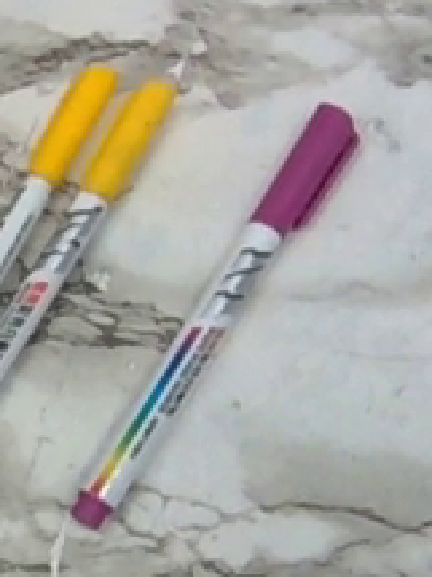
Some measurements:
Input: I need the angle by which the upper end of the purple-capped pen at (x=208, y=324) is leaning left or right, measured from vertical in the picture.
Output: Right by 33°.
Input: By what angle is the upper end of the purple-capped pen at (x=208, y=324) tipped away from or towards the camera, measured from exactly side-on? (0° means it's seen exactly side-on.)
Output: Away by 19°.
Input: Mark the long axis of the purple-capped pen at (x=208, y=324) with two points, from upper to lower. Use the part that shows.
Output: (x=346, y=110) and (x=80, y=521)
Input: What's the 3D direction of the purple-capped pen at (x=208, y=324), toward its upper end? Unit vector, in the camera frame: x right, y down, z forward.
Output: [0.48, -0.81, 0.34]
